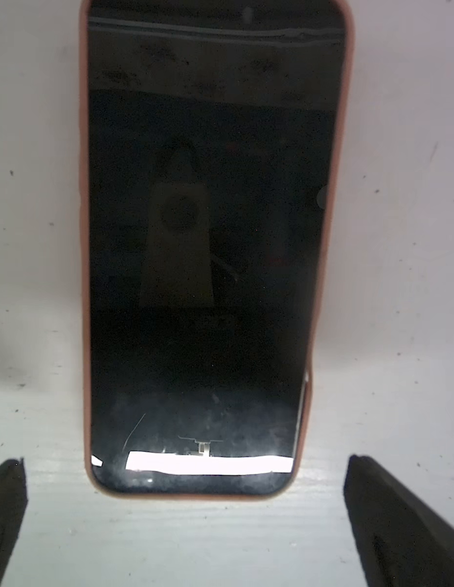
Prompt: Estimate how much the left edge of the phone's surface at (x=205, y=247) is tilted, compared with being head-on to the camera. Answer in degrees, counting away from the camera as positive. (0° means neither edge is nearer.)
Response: -5

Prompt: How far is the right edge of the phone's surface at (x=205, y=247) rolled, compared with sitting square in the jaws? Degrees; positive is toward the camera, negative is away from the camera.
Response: -1

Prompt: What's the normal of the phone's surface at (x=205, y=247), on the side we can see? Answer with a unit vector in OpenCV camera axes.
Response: (0.15, 0.22, -0.96)

